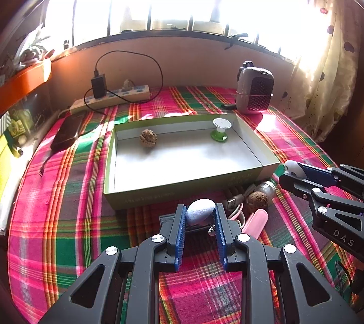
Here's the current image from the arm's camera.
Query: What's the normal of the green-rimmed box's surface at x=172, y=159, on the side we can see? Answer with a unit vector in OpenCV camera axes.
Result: [0.05, -0.70, -0.72]
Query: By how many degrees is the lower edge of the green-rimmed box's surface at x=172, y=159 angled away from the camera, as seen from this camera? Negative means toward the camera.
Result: -45
